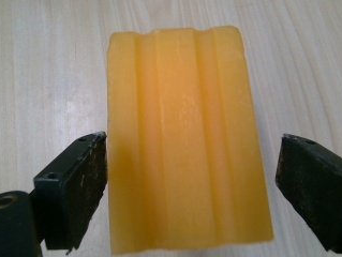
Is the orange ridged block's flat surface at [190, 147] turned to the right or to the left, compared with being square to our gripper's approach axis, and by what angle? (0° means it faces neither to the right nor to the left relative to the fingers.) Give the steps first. Normal (right, down, forward): x=0.00, y=-0.20, z=-0.98
Fingers: x=-0.01, y=-0.31, z=0.95
Result: 1° left.
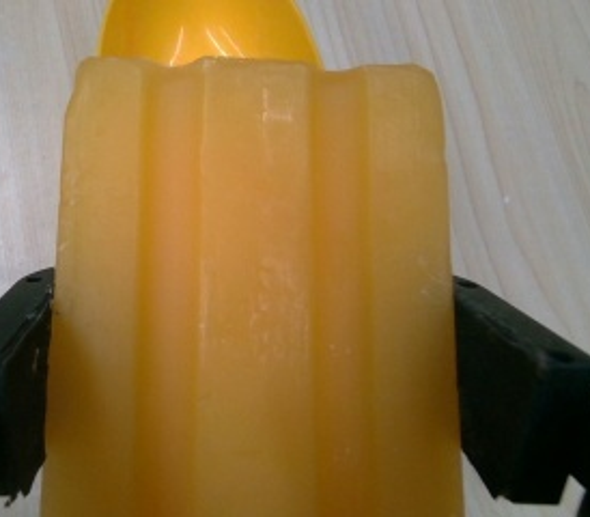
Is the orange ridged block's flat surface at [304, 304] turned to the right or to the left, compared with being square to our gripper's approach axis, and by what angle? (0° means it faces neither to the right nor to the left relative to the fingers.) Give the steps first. Normal (right, down, forward): x=0.28, y=-0.13, z=-0.95
Fingers: x=-0.20, y=-0.31, z=0.93
Result: 4° right.
